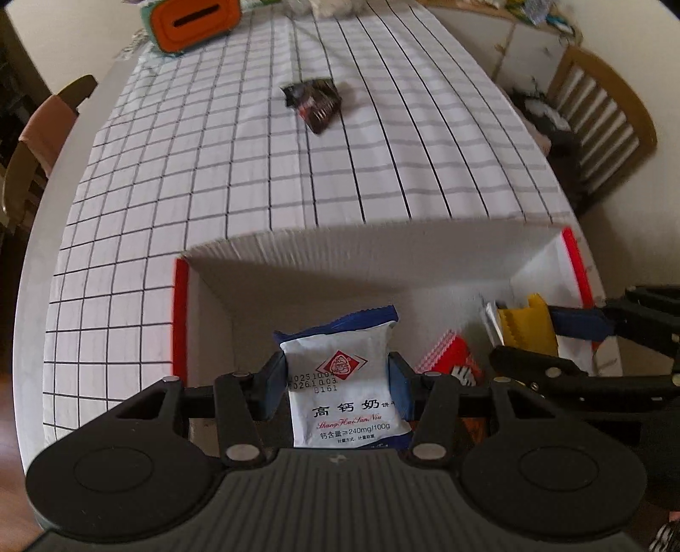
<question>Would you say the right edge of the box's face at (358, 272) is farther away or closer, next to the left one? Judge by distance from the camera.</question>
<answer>Farther away.</answer>
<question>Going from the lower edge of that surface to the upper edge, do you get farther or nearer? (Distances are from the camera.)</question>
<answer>Nearer.</answer>
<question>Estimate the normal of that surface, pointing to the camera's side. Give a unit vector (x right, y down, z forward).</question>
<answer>[0.12, 0.88, -0.47]</answer>
